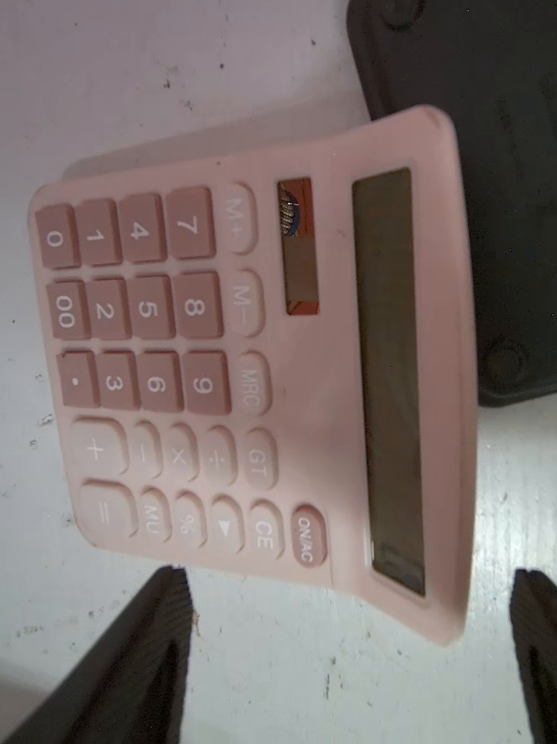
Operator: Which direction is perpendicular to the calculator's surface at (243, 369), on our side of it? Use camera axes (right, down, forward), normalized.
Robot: x=-0.48, y=0.20, z=-0.85
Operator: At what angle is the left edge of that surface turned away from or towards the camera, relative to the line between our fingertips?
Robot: Away from the camera by 17 degrees.
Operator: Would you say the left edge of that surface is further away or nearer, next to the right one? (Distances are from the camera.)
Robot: Further away.
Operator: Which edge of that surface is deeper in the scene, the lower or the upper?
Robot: The lower edge.
